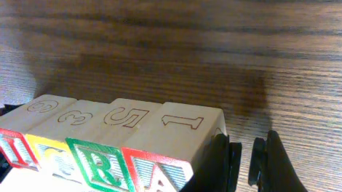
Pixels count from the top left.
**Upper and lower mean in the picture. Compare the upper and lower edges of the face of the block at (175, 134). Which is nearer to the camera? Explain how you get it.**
Normal (right, down, forward): (-0.22, -0.82, -0.53)
Result: lower

